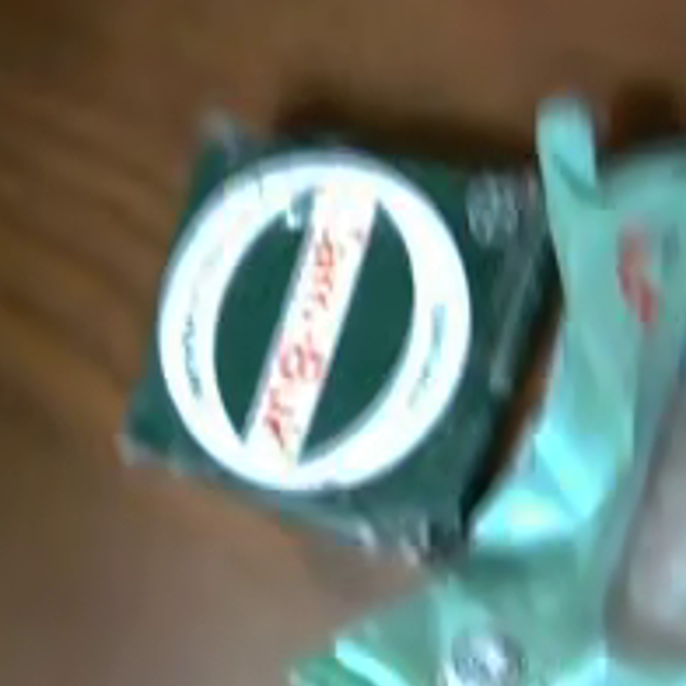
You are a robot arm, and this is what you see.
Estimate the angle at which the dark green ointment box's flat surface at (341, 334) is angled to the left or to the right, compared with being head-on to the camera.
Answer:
19 degrees left
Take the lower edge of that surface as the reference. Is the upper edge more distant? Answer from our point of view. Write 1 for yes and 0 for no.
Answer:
1
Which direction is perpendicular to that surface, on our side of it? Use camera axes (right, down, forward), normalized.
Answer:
[-0.32, -0.15, -0.94]
